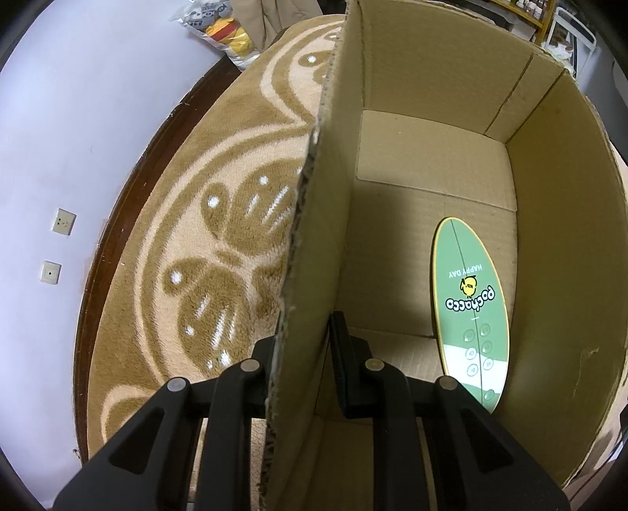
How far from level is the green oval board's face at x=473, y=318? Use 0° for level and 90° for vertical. 1 degree
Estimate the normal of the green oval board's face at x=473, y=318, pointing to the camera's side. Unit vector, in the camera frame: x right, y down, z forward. x=-0.16, y=-0.22, z=-0.96
